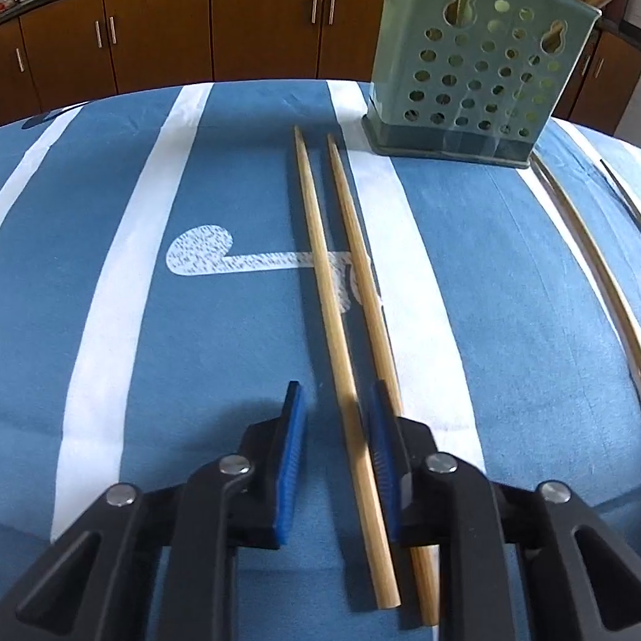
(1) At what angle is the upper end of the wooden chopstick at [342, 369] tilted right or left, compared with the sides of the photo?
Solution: left by 11°
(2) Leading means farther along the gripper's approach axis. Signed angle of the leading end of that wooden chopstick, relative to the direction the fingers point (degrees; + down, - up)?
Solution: -40
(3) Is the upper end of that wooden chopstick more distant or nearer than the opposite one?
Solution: more distant
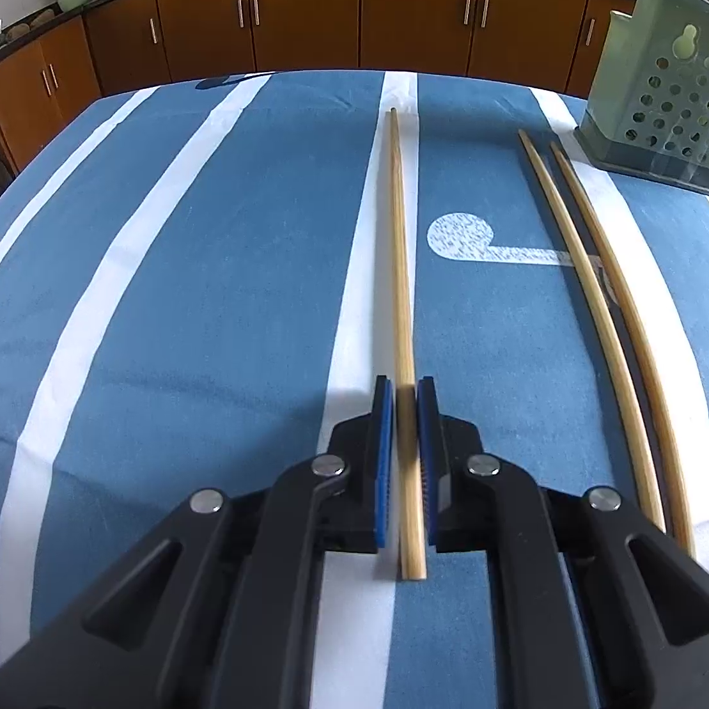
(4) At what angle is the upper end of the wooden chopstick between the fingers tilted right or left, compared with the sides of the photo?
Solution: left by 3°
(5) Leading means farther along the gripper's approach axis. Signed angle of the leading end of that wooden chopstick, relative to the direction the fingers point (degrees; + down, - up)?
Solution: -35
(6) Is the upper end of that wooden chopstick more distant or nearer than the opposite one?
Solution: more distant
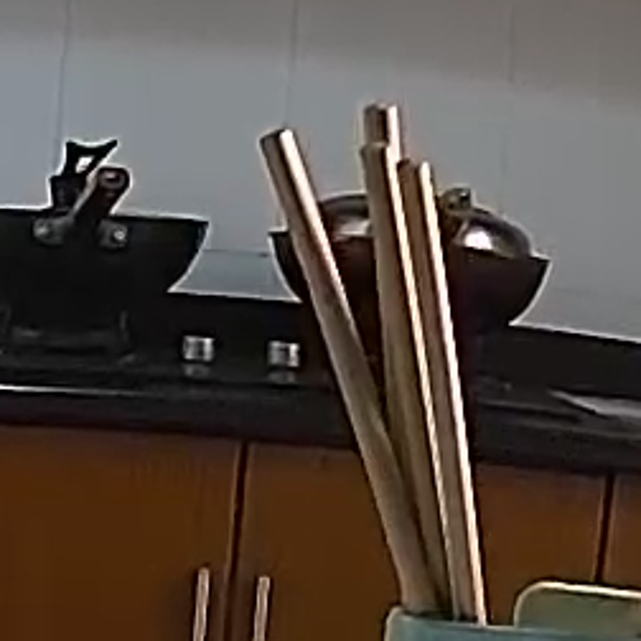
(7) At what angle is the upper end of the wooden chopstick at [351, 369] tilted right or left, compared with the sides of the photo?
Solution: left by 18°
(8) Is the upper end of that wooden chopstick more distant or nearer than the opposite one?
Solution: nearer
